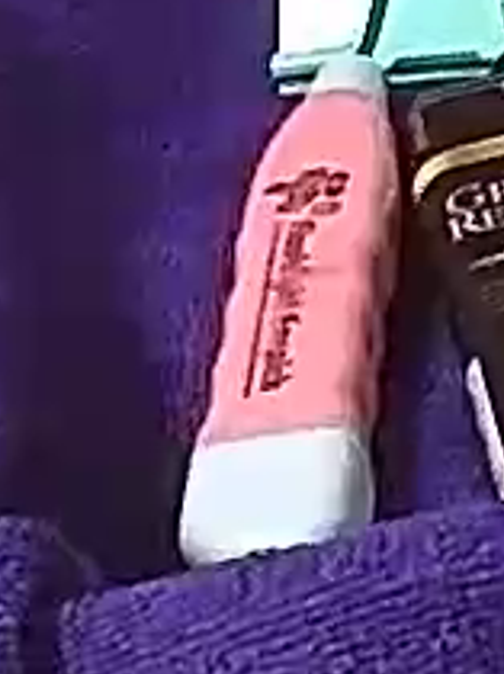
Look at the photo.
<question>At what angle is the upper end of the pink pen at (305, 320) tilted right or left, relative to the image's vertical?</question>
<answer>8° right.</answer>
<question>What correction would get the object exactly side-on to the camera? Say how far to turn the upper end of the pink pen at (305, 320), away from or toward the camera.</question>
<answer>Turn it 55° toward the camera.</answer>
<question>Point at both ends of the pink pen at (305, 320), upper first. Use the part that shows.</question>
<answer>(344, 70) and (274, 572)</answer>
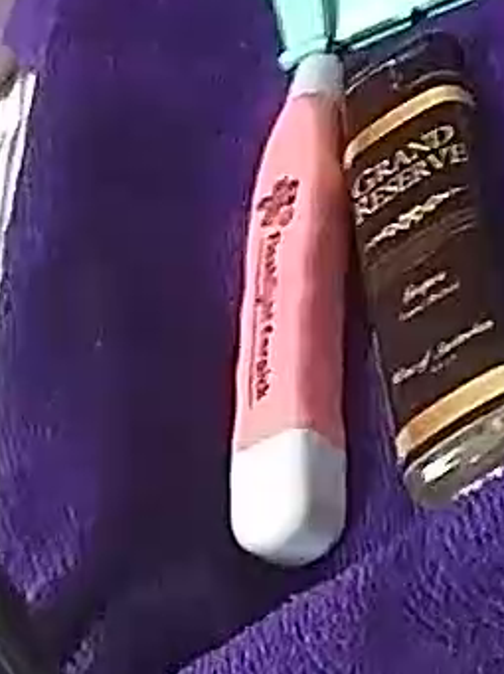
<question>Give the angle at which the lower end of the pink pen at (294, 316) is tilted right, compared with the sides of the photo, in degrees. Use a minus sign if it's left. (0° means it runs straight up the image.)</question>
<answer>-2</answer>
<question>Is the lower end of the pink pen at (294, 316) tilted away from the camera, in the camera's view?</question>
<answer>No.</answer>
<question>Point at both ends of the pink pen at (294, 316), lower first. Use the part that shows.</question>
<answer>(296, 566) and (317, 67)</answer>
